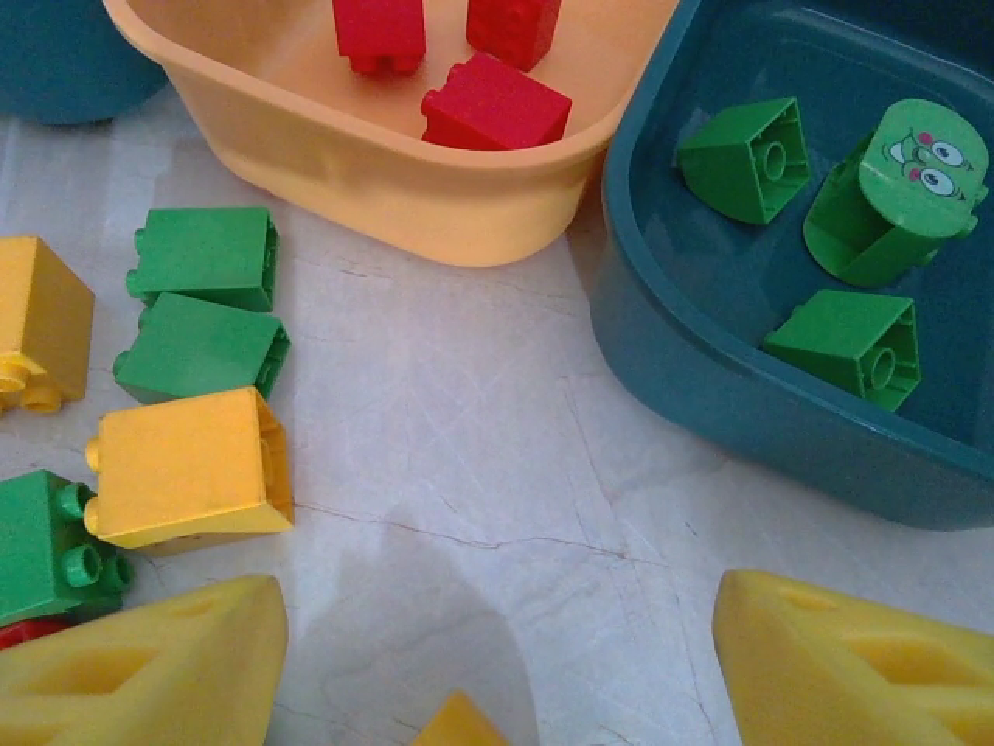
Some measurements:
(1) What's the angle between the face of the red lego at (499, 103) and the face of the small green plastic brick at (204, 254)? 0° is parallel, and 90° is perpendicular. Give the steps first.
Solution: Normal (right, down, forward): x=0.06, y=-0.38, z=-0.92
Other normal: x=0.07, y=-0.41, z=-0.91
Result: 2°.
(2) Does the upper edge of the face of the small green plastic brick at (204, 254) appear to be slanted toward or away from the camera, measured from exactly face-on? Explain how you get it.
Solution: Normal (right, down, forward): x=0.07, y=-0.41, z=-0.91
Result: Away.
